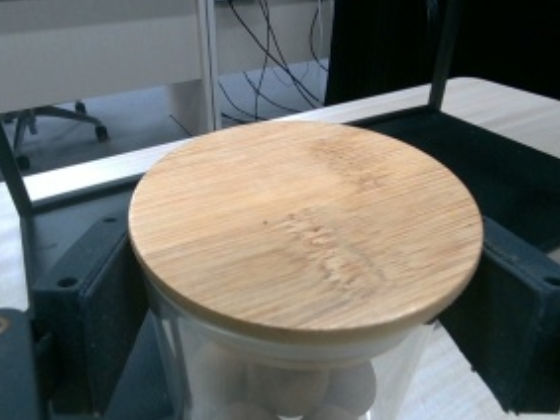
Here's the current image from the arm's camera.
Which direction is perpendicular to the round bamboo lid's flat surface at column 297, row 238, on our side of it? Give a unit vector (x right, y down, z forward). [0.05, -0.78, -0.63]
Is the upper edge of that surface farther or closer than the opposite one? Farther.
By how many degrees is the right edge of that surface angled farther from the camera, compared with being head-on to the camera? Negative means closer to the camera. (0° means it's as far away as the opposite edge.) 6
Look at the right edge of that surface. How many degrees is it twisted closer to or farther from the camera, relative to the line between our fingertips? Farther from the camera by 1°.
